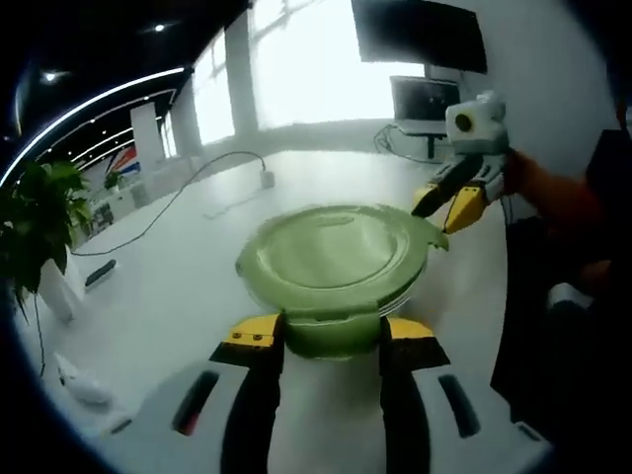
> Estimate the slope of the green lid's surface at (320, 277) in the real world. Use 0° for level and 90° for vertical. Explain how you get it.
Normal (right, down, forward): (-0.05, -0.87, -0.49)
Up: (-0.13, -0.84, -0.52)
Result: 5°.
